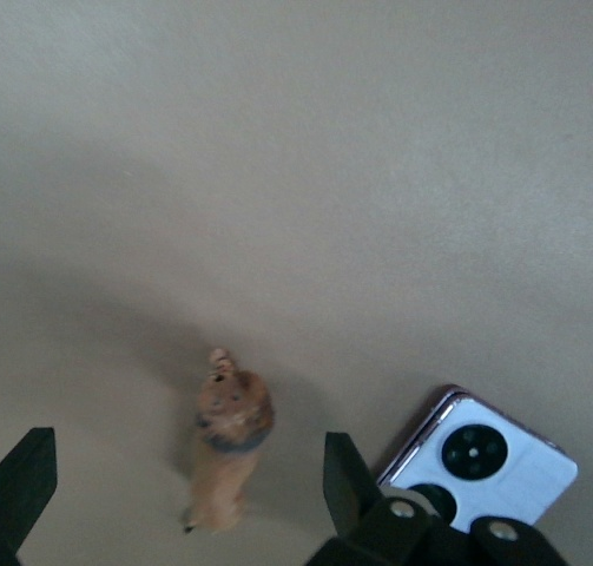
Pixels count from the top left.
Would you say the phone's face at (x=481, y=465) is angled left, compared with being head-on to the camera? no
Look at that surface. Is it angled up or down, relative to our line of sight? down
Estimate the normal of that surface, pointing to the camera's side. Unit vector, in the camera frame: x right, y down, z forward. [0.09, 0.17, -0.98]
